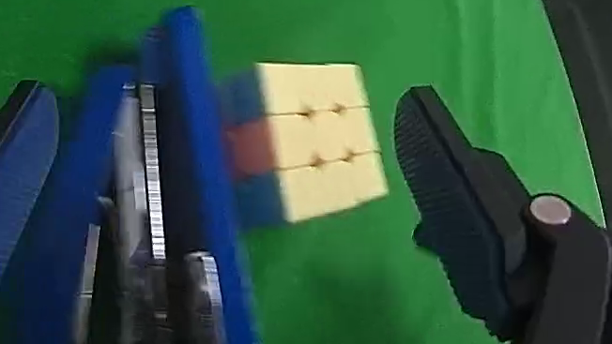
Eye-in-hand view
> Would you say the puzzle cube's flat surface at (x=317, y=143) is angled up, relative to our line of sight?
Yep.
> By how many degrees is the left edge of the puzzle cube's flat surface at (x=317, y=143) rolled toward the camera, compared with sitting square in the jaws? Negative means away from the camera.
32
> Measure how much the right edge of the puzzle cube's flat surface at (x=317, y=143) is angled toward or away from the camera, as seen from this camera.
42° away from the camera.
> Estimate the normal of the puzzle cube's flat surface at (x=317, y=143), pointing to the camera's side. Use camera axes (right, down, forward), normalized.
[0.66, -0.08, -0.75]
